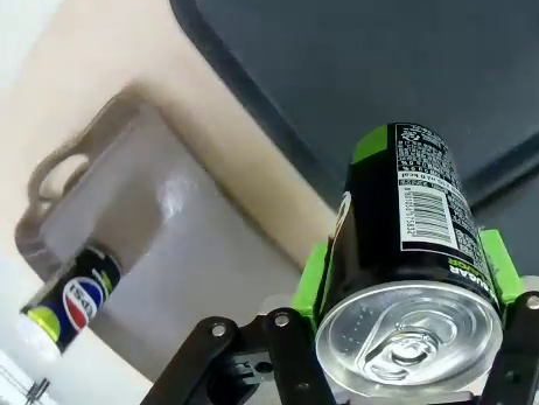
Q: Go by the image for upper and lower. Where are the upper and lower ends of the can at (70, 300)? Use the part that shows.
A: (111, 254) and (32, 345)
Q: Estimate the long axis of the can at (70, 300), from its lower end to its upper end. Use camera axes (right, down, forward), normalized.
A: [0.31, -0.50, 0.81]
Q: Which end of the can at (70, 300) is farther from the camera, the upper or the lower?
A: the upper end
